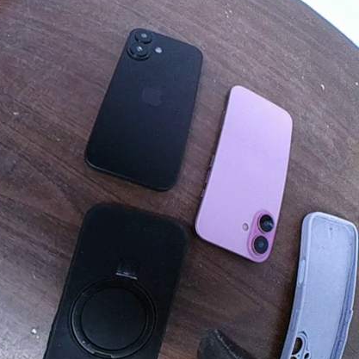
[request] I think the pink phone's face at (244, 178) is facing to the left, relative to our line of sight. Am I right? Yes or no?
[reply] no
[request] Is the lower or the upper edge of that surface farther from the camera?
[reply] upper
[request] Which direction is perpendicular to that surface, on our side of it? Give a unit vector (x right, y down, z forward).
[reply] [0.31, -0.28, -0.91]
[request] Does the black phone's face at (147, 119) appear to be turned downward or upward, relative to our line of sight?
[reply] up
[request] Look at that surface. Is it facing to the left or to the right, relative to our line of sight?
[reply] right
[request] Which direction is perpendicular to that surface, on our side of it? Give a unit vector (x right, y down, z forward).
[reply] [0.31, -0.27, -0.91]
